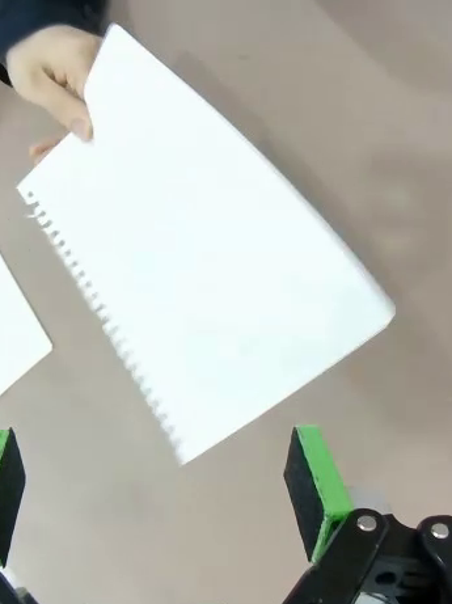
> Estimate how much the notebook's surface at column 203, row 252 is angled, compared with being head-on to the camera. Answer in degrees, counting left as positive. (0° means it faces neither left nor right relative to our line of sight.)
34
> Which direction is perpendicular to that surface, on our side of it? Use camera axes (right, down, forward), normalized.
x=-0.53, y=0.15, z=-0.84
